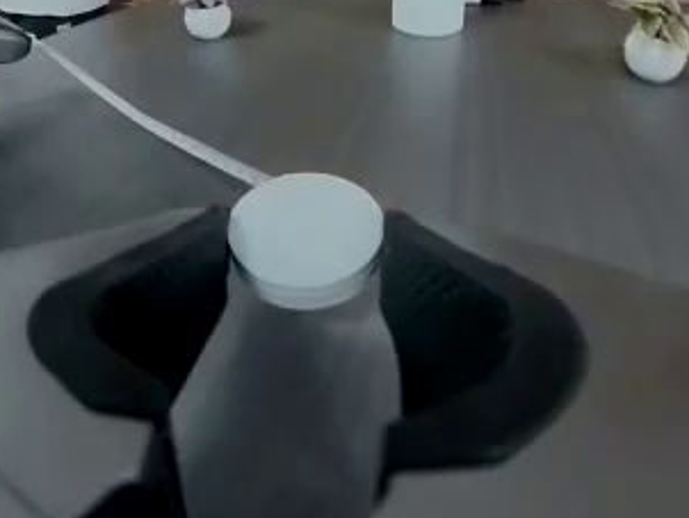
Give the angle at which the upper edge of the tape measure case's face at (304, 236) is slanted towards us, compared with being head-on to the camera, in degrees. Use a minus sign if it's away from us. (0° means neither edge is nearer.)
-19
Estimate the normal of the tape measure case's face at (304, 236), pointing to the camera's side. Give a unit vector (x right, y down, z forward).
[0.06, -0.27, -0.96]
